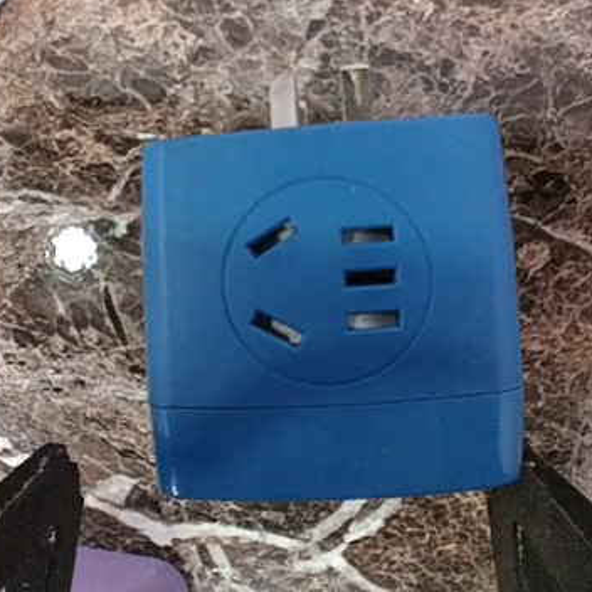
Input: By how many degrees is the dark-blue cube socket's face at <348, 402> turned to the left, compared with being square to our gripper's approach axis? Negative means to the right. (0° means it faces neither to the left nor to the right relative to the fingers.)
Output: 9
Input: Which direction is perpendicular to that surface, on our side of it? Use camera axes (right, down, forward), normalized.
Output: [-0.12, -0.01, -0.99]
